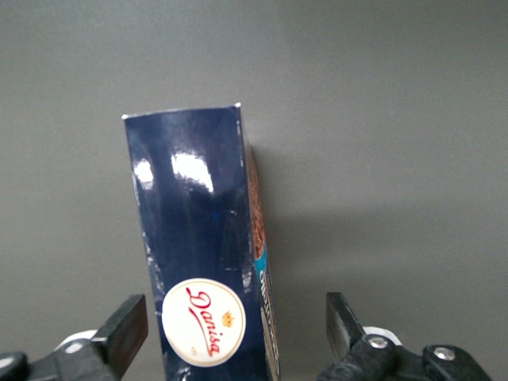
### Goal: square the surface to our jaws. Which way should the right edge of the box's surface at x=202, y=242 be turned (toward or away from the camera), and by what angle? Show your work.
Normal (right, down, forward): x=-0.02, y=0.01, z=-1.00
Line between the fingertips: x=1.00, y=-0.01, z=0.00
Result: Turn it 1° away from the camera

